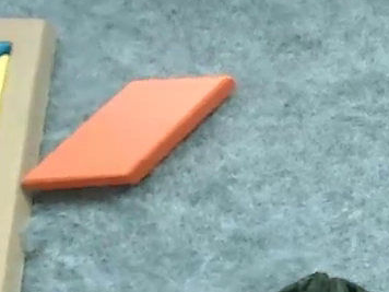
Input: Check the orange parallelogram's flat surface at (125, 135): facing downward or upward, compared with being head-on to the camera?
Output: Up.
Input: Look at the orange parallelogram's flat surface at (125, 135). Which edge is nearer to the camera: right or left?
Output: Right.
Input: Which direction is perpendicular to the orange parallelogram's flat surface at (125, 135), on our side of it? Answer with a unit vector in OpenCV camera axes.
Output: (-0.28, -0.38, -0.88)
